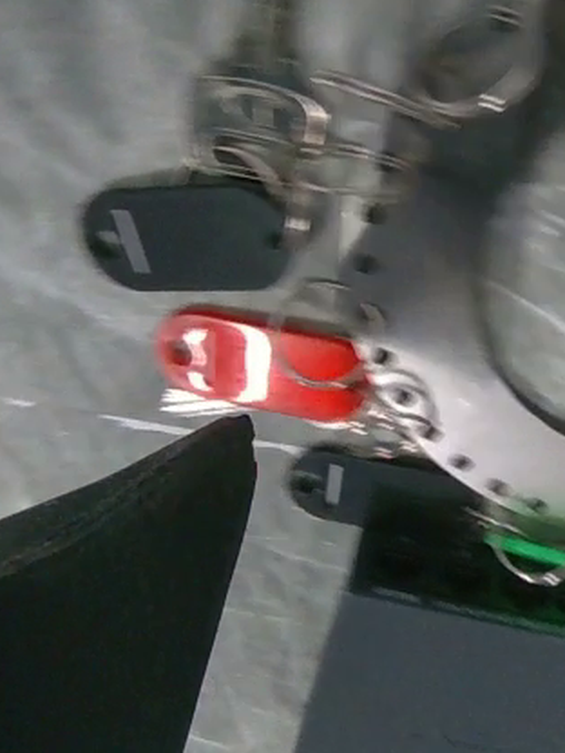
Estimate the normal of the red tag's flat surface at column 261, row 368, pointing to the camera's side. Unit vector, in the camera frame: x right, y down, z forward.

[-0.26, 0.55, -0.79]

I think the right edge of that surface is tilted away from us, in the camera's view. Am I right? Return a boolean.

false

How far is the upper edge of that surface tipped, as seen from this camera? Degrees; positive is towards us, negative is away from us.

34

